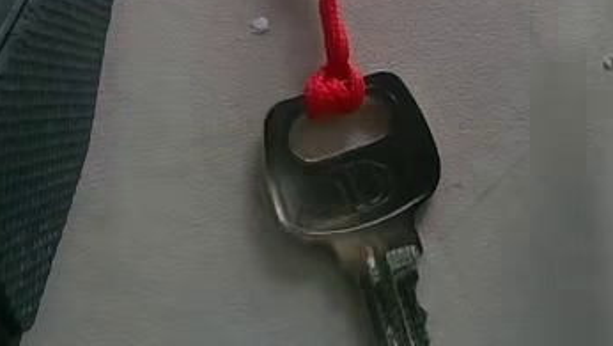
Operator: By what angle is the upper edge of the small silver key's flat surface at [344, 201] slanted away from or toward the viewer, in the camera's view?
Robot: toward the viewer by 2°
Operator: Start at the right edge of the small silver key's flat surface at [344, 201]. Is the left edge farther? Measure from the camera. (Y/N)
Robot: N
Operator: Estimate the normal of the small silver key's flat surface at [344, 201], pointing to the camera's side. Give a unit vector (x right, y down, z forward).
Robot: [0.11, 0.00, -0.99]
